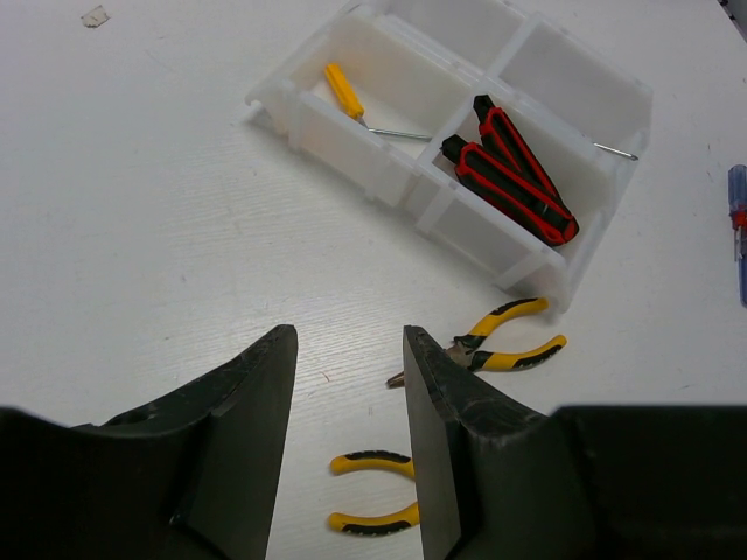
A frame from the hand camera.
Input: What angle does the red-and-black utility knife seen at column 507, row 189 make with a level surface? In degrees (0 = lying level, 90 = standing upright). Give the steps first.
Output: Ends: right column 573, row 237; left column 443, row 143
Axis, left to right (right, down, forward): [0.82, 0.44, 0.36]
Up: [0.18, -0.37, -0.91]
Result: 21°
